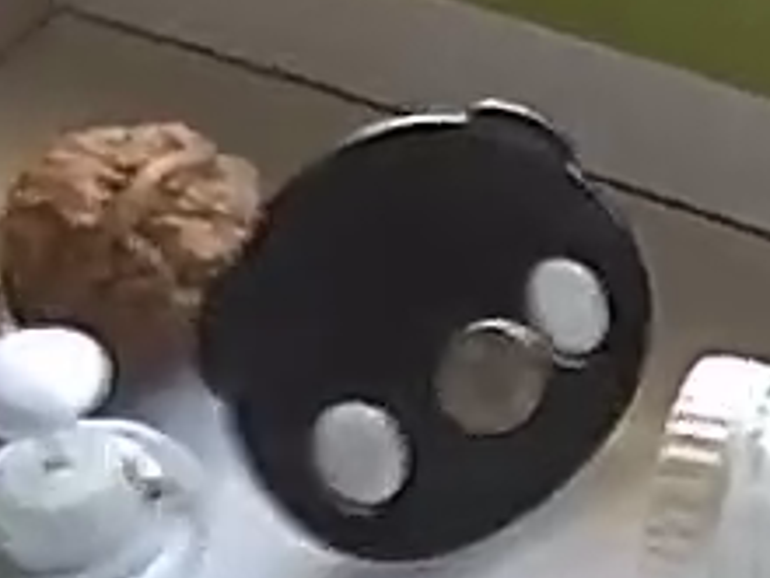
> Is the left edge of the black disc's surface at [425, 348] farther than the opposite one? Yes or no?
No
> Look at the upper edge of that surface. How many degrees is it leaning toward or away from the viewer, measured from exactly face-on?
0°
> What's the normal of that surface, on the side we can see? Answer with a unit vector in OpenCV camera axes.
(0.32, -0.02, -0.95)
